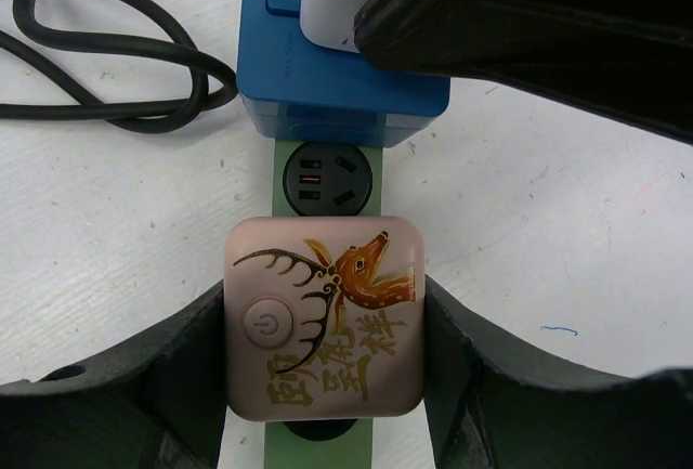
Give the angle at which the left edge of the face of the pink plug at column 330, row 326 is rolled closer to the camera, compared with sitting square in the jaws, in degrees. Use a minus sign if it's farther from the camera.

3

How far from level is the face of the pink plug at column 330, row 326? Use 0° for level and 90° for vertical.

8°.

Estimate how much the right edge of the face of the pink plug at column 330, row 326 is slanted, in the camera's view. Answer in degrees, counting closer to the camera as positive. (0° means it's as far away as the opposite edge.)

-1

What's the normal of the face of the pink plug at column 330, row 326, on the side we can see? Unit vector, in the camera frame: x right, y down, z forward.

(0.06, -0.04, -1.00)

